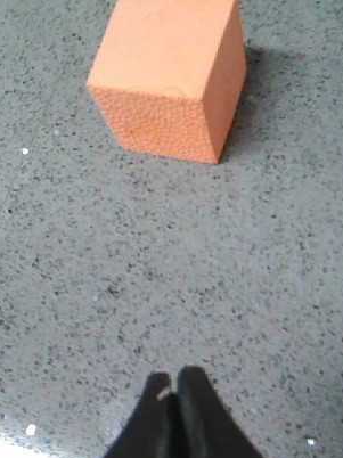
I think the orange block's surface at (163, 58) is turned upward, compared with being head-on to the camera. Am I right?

yes

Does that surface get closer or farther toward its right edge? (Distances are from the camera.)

closer

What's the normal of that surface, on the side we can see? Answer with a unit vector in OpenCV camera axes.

(-0.20, -0.38, -0.90)

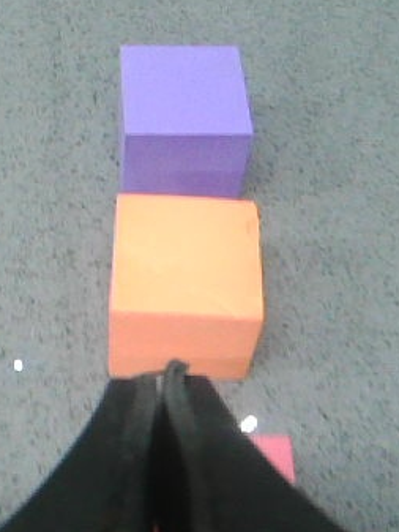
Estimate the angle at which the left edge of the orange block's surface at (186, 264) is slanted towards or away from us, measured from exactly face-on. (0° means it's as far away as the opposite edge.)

towards us by 6°

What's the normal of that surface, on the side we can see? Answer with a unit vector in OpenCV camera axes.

(0.10, -0.54, -0.84)

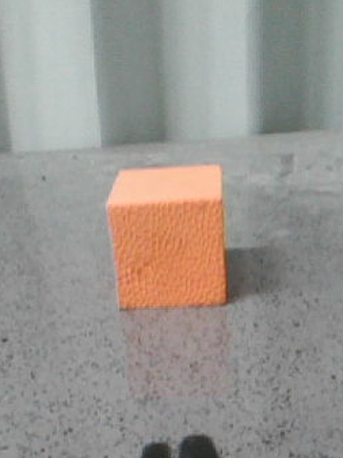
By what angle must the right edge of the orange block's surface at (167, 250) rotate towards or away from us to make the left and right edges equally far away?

turn it away from us by 3°

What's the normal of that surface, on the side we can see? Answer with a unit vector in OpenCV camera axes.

(-0.04, 0.33, -0.94)

